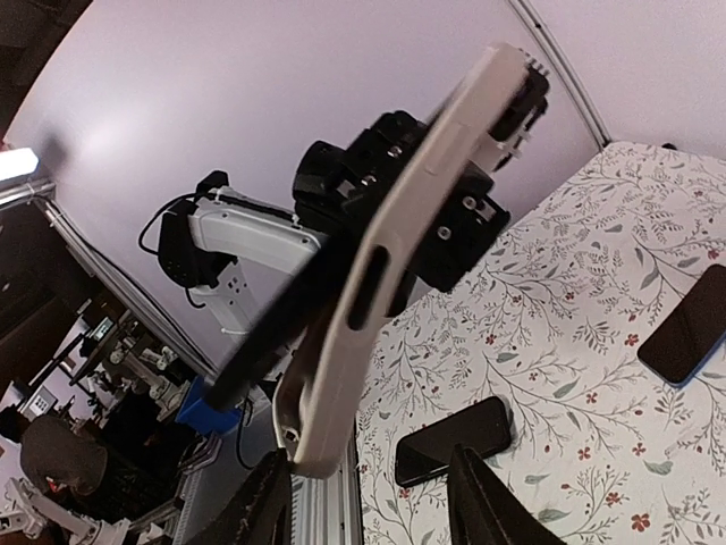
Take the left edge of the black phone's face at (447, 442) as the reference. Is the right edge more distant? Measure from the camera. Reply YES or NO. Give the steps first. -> Normal (right, down, forward): (-0.64, -0.69, -0.33)
Result: NO
